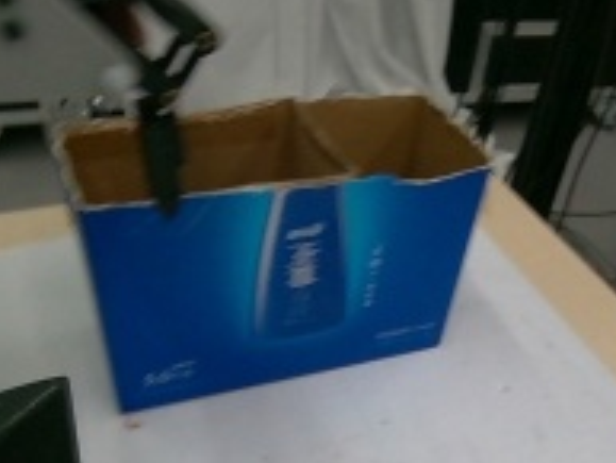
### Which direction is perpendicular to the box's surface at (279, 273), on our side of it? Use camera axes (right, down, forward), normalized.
(0.31, 0.57, -0.76)

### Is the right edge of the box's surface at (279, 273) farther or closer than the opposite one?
farther

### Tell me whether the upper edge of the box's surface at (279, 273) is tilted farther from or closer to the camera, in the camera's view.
closer

